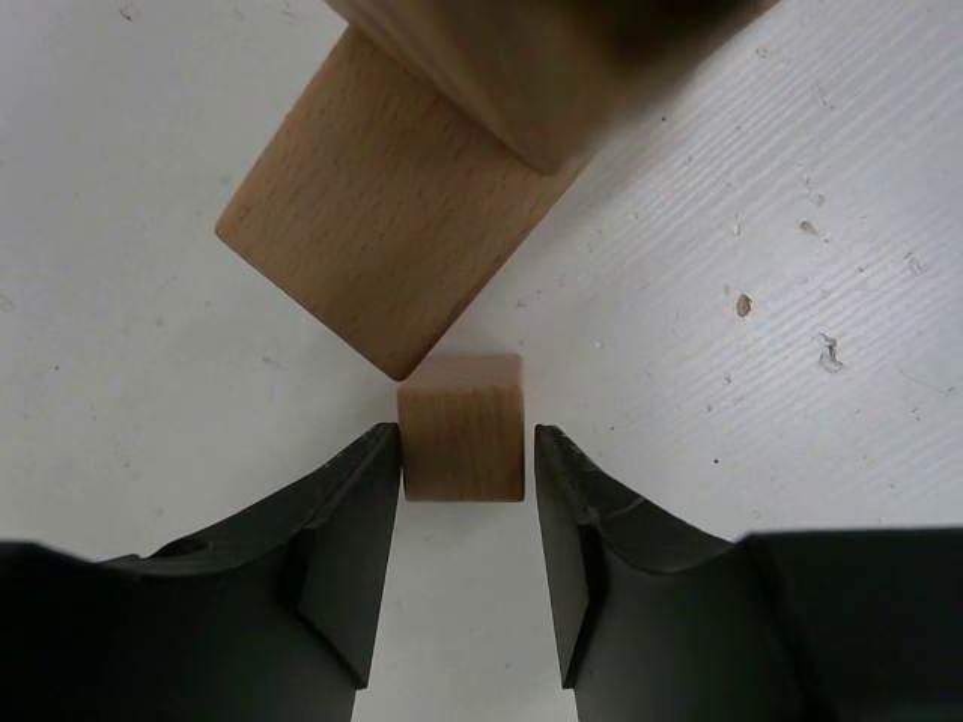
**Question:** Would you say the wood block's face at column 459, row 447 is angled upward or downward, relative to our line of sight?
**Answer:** down

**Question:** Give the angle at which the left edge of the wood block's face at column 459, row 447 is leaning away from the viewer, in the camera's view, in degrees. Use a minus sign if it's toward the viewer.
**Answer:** 6

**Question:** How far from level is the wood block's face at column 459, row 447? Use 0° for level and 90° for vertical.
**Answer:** 4 degrees

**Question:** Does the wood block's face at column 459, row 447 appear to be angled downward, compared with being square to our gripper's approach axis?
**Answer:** no

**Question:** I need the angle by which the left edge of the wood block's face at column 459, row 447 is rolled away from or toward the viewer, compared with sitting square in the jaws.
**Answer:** away by 3 degrees

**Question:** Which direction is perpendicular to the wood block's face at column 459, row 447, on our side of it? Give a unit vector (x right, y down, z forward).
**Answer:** [-0.06, 0.20, -0.98]

